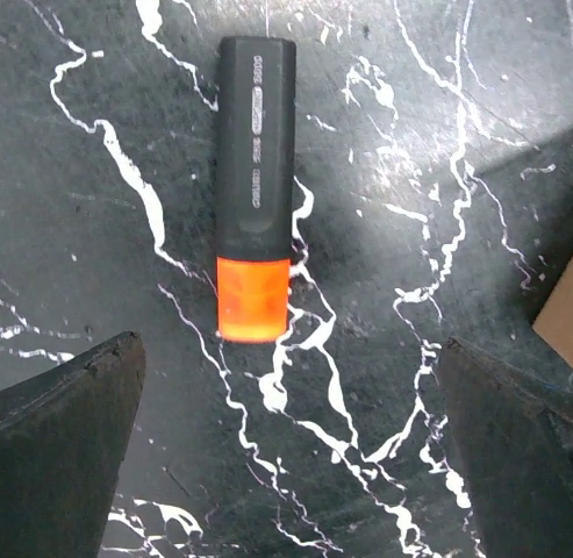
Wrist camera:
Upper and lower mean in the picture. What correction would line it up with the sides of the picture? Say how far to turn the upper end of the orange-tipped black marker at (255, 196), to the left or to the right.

turn it to the left by 2°

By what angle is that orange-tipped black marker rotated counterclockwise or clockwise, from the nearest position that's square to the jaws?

clockwise by 4°

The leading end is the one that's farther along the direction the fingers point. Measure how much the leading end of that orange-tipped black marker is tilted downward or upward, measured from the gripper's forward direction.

upward by 60°

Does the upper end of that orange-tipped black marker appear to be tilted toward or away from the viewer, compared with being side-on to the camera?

toward the viewer

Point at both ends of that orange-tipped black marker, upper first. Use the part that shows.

(260, 37) and (251, 342)

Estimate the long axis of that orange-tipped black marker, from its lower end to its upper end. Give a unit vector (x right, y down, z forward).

(0.05, -0.94, -0.34)

